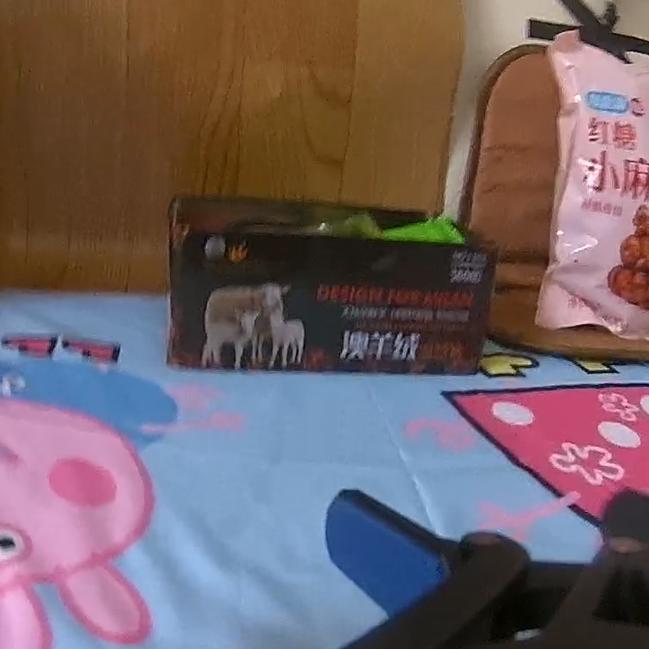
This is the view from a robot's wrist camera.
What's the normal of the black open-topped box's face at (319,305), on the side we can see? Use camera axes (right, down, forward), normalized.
x=0.23, y=0.32, z=-0.92
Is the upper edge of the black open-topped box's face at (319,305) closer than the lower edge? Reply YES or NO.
YES
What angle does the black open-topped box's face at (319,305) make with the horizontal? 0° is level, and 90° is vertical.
86 degrees
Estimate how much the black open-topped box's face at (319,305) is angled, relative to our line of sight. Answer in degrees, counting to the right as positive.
13
